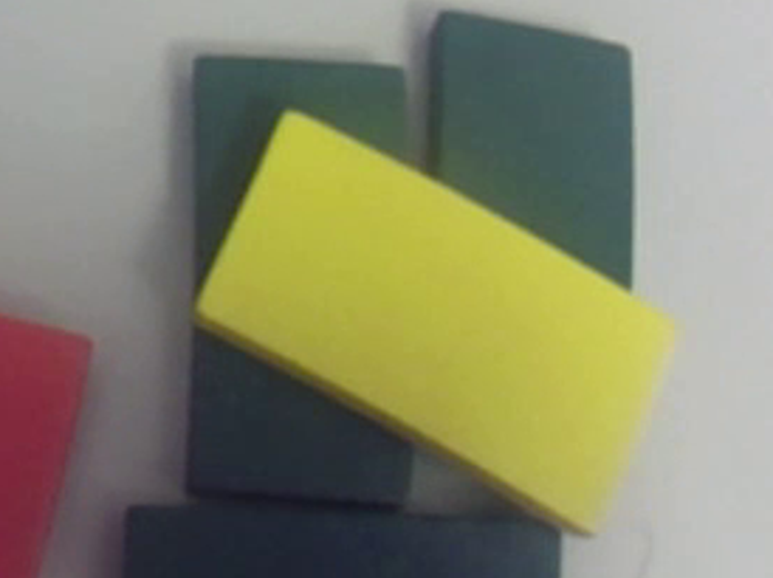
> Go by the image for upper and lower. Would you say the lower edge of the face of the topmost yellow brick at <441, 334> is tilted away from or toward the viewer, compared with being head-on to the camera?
Toward.
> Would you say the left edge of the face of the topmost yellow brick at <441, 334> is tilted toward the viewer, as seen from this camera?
Yes.
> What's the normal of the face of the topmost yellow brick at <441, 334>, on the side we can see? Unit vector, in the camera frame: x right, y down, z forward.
(0.15, -0.23, -0.96)
